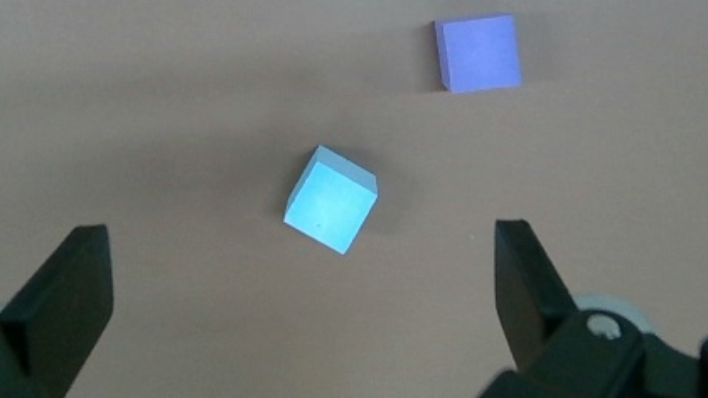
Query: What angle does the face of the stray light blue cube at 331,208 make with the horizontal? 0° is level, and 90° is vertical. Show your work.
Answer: Normal (right, down, forward): x=0.00, y=0.31, z=-0.95
Up: x=0.01, y=0.32, z=-0.95
Result: 1 degree
